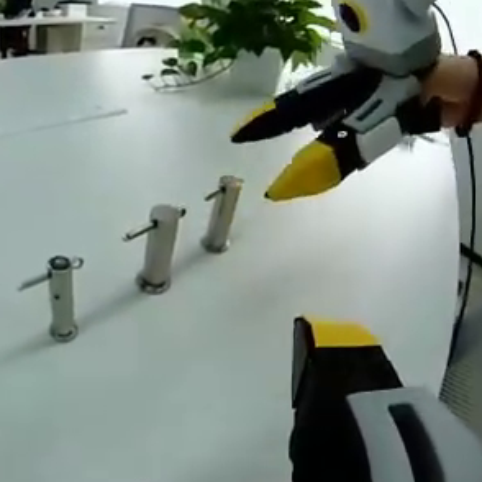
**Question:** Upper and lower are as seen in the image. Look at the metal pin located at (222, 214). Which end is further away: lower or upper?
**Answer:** lower

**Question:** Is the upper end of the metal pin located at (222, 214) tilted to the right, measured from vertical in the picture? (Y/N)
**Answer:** Y

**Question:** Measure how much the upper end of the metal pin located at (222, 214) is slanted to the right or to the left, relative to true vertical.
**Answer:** 1° left

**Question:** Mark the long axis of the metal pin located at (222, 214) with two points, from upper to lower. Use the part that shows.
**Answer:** (231, 175) and (212, 252)

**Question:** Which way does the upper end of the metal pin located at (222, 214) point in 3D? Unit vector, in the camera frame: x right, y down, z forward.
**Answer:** x=0.24, y=-0.80, z=-0.55

